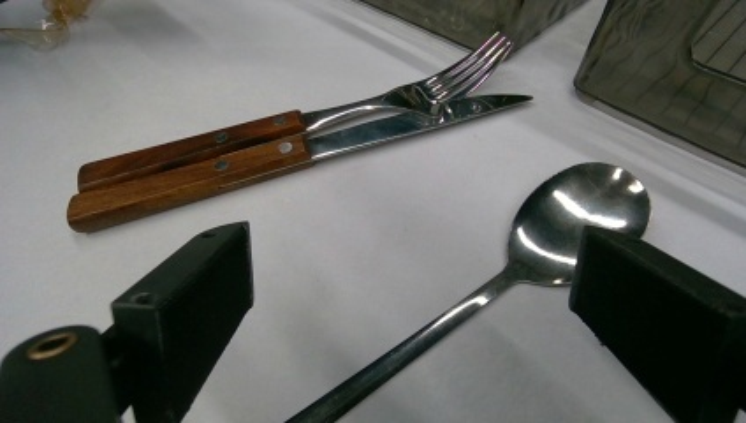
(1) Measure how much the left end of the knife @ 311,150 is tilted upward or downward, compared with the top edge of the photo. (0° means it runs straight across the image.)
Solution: 15 degrees down
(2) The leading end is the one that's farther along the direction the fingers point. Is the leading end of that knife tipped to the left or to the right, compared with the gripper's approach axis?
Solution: Right
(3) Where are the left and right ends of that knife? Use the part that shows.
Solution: 65,215 and 529,94
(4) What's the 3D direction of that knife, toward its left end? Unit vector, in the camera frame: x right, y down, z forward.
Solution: x=-0.94, y=0.28, z=-0.18
